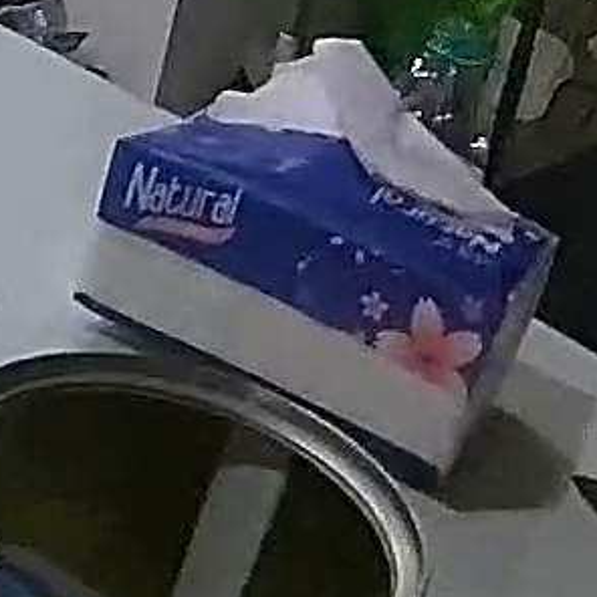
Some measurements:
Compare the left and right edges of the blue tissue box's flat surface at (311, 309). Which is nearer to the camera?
The right edge
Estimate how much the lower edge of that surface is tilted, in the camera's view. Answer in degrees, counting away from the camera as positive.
15
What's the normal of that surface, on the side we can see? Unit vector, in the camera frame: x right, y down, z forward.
(-0.30, 0.24, -0.92)
